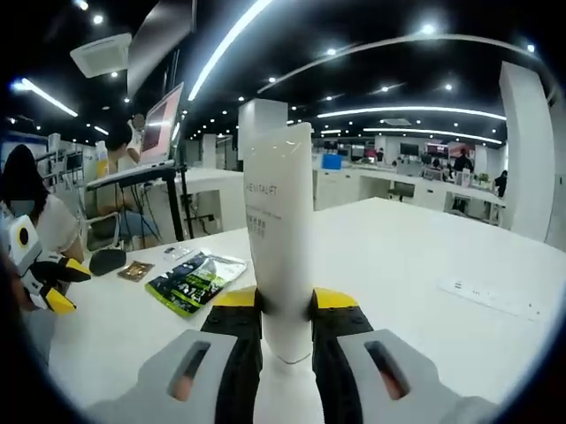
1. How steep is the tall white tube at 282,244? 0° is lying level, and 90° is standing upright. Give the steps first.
Ends: upper 276,123; lower 289,363
Axis, lower to upper (right, down, forward): x=-0.05, y=-0.97, z=-0.23
Up: x=0.00, y=-0.96, z=-0.29
Result: 86°
